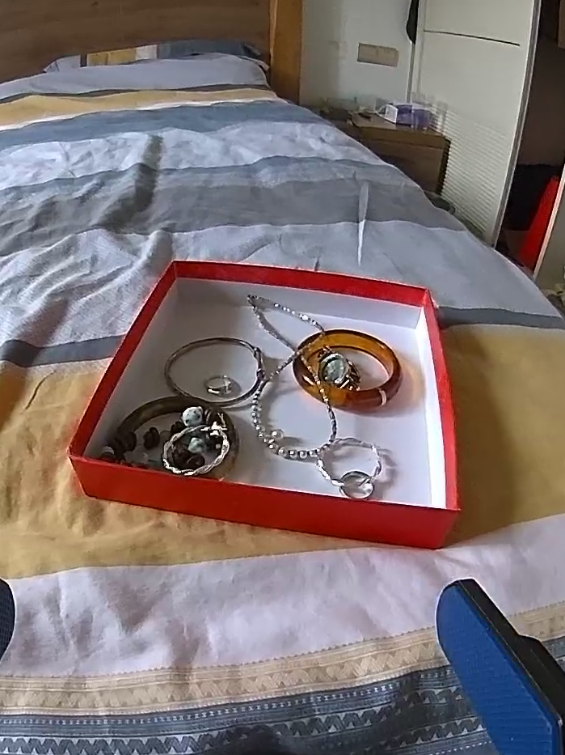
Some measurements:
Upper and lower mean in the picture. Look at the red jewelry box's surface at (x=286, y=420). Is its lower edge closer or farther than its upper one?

closer

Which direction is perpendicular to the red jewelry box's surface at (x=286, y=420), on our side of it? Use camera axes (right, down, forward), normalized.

x=0.07, y=-0.73, z=-0.68

